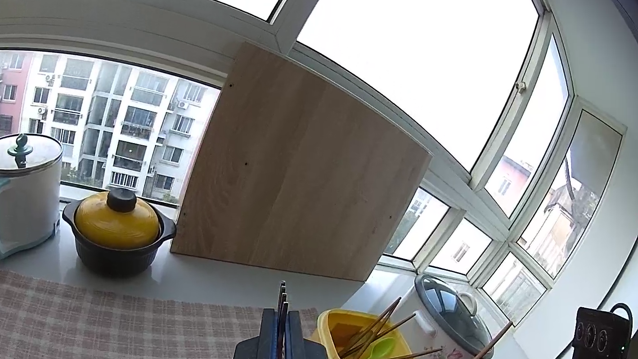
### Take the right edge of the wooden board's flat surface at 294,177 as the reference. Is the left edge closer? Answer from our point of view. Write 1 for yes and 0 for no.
1

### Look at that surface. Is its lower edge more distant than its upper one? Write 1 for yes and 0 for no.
1

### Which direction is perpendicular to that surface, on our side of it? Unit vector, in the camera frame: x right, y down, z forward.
(0.47, 0.31, -0.82)

